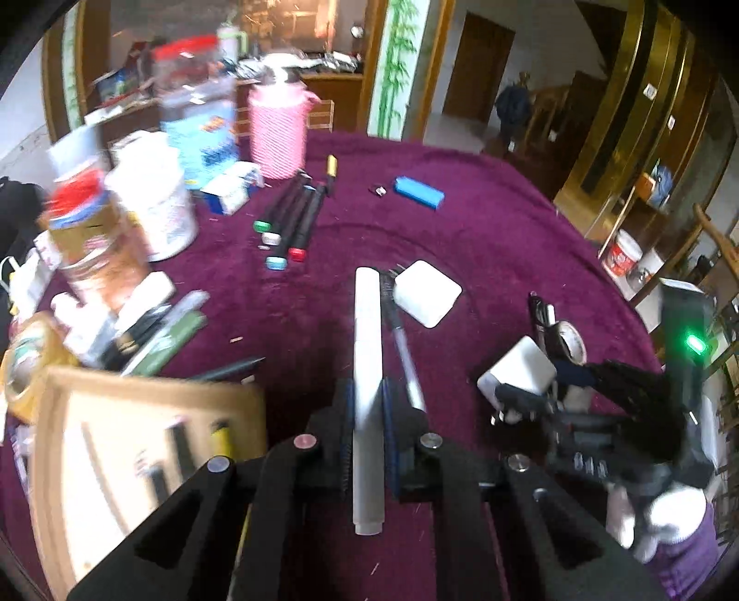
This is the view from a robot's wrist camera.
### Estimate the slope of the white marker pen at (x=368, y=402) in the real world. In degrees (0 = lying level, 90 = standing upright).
8°

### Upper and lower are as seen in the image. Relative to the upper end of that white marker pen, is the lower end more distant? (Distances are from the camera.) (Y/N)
N

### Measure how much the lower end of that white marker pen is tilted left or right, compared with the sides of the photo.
0°

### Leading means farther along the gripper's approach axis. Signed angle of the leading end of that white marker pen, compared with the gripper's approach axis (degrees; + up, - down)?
46

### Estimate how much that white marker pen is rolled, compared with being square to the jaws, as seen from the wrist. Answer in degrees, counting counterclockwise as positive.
0

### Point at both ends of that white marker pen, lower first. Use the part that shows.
(x=368, y=535) and (x=368, y=267)

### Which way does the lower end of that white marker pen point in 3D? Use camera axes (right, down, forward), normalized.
[0.00, 0.86, -0.51]

